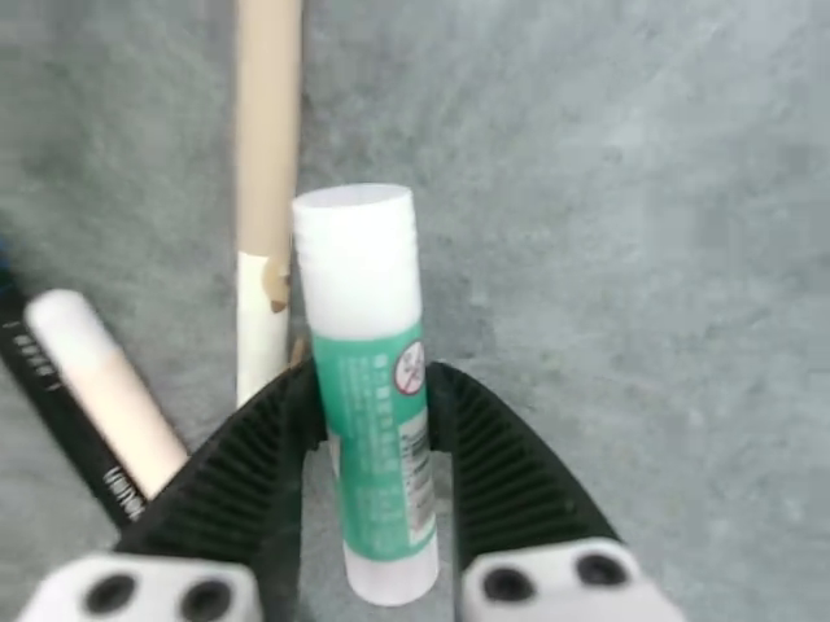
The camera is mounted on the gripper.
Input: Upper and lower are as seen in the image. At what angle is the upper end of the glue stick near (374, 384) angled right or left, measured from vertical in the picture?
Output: Left by 6 degrees
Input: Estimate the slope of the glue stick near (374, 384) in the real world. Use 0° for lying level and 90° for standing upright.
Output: 4 degrees
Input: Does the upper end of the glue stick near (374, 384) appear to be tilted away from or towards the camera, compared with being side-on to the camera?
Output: Towards the camera
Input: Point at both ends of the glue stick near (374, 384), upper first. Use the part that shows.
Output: (352, 185) and (399, 605)
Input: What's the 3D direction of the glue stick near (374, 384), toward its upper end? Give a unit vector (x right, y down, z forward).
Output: [-0.08, -0.94, -0.33]
